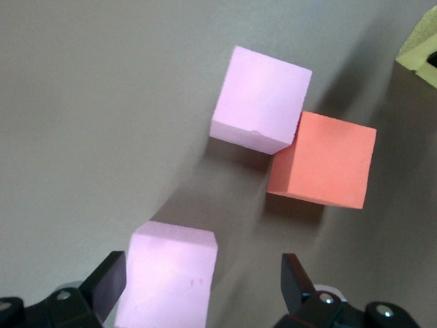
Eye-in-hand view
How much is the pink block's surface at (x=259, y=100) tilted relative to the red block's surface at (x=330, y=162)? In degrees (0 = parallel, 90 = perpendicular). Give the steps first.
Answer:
Normal (right, down, forward): x=0.07, y=-0.08, z=-0.99
Other normal: x=0.08, y=-0.06, z=-0.99
Result: 1°.
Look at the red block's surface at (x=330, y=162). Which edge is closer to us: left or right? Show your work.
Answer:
Normal (right, down, forward): x=0.08, y=-0.06, z=-0.99
Result: Left.
